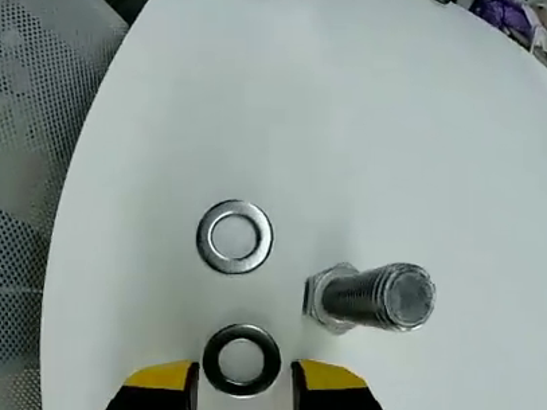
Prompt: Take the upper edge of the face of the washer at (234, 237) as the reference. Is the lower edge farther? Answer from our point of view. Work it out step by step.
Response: Normal (right, down, forward): [0.10, -0.33, -0.94]
Result: no

